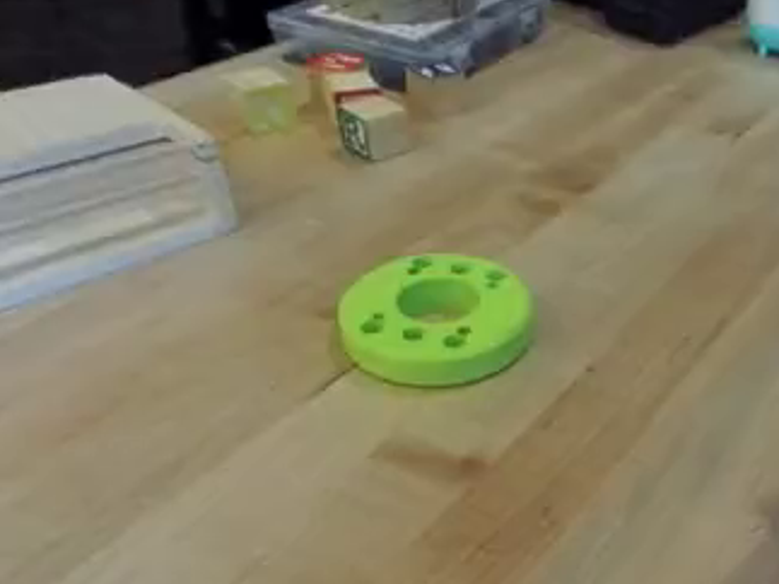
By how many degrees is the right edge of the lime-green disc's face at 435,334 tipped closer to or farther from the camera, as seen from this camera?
Closer to the camera by 7°
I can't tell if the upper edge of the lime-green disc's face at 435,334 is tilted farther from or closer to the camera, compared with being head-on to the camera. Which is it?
Farther from the camera
